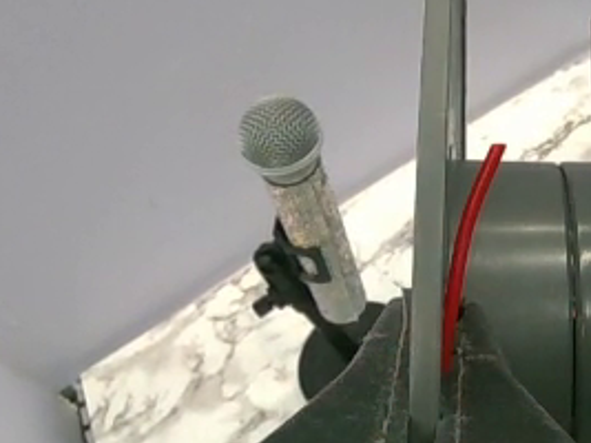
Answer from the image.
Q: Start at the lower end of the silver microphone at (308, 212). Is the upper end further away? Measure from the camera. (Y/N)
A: N
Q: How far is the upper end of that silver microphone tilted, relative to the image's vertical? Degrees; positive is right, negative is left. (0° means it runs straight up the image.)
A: -21
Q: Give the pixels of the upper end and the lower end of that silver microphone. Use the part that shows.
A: (265, 99) and (350, 324)
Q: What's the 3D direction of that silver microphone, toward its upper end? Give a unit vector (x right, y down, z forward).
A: (-0.23, -0.58, -0.78)
